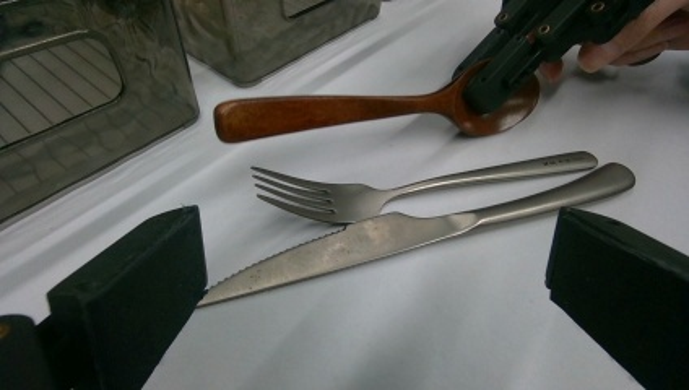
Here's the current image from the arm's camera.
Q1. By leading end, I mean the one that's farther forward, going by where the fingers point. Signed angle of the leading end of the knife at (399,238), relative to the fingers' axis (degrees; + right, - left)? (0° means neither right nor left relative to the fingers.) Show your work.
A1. Ends: right (634,177); left (194,290)
Axis, left to right (right, down, forward): x=0.95, y=-0.21, z=0.23
Fingers: x=0.00, y=-0.30, z=0.95
Result: 74

